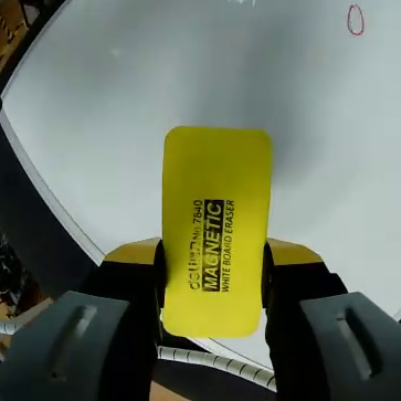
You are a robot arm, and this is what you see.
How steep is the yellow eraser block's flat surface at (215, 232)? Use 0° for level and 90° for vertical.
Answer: 9 degrees
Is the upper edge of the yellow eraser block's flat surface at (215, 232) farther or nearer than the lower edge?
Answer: Nearer
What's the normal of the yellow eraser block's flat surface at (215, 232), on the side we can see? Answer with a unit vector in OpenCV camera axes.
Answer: [-0.03, 0.10, -0.99]
